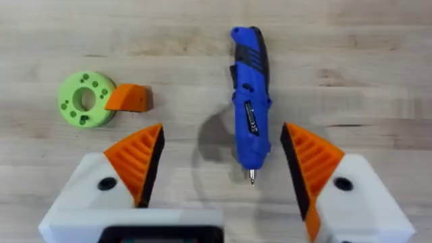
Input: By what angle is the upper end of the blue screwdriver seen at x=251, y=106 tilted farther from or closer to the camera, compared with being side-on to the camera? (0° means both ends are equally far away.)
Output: 6 degrees farther from the camera
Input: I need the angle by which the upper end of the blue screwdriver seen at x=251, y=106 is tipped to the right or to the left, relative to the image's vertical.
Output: 0 degrees
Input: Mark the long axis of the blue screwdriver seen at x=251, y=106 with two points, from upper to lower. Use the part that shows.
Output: x=250, y=26 and x=252, y=185
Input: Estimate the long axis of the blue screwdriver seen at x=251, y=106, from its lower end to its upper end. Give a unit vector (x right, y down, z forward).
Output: (0.00, -1.00, 0.04)
